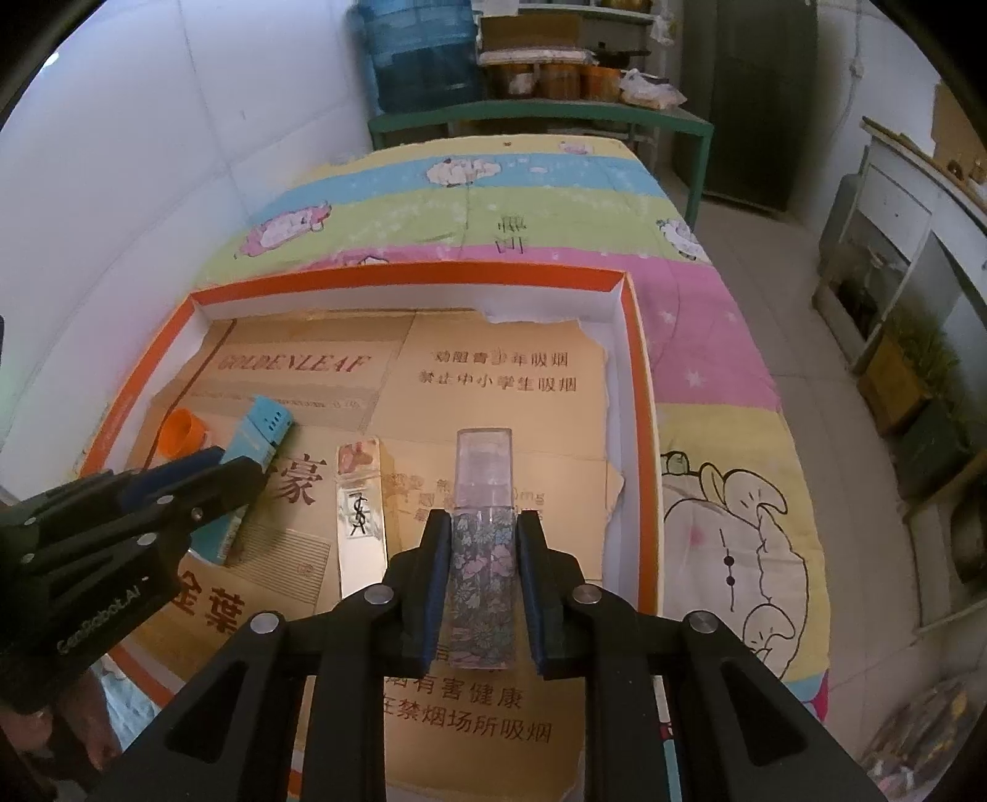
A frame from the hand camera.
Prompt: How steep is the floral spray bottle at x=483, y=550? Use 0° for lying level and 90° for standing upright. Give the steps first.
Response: Ends: upper x=484, y=427; lower x=483, y=670
Axis, lower to upper (right, down, forward): x=-0.01, y=-0.84, z=0.55
Up: x=-0.07, y=-0.61, z=-0.79
Result: 4°

